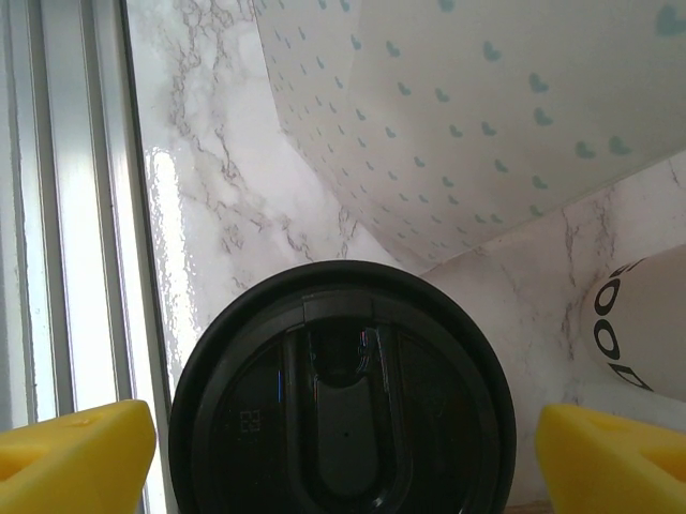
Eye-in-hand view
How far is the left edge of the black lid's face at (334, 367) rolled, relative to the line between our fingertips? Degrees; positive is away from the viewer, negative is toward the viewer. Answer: 0
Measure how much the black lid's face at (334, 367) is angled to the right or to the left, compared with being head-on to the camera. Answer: left by 1°
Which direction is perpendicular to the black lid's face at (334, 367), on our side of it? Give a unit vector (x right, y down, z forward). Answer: (0.00, -0.09, -1.00)
